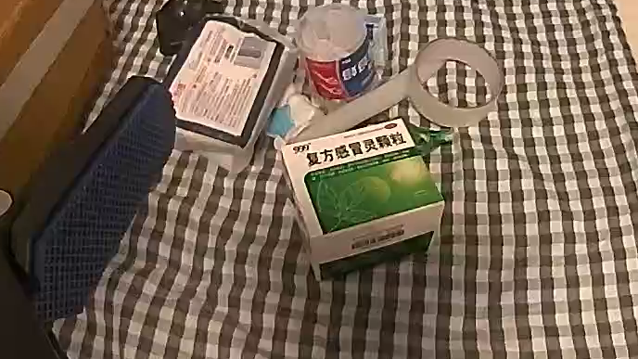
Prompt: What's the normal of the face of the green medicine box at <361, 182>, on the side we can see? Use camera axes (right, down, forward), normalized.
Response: x=-0.03, y=-0.53, z=-0.85

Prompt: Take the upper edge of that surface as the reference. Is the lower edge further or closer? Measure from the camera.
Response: closer

